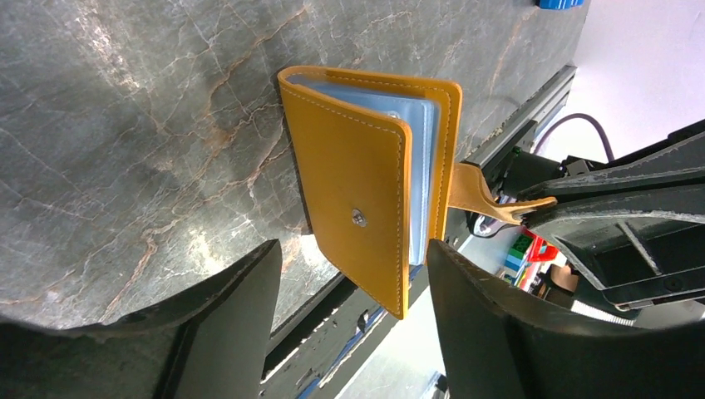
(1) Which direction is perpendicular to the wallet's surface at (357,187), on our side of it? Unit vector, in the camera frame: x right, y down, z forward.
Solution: x=-0.76, y=0.47, z=-0.44
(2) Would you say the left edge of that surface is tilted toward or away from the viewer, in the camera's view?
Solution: away
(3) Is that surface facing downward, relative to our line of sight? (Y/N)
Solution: Y
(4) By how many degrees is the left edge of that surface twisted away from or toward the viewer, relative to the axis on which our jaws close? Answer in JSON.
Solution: {"direction": "away", "degrees": 49}
